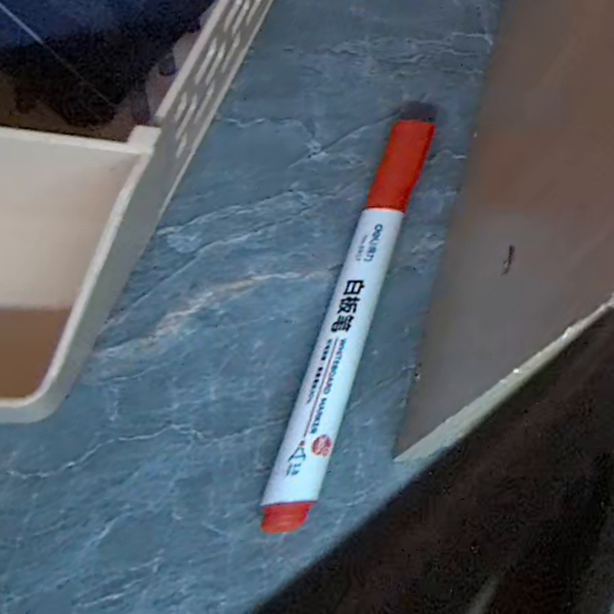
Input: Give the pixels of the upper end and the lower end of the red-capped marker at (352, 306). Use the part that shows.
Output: (413, 117) and (279, 533)
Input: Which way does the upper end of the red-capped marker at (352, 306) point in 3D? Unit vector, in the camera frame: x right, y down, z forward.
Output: (0.18, -0.97, 0.18)
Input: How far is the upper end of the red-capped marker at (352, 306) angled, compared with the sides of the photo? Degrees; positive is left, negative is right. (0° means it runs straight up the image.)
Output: -18
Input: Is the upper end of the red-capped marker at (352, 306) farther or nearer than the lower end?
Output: farther
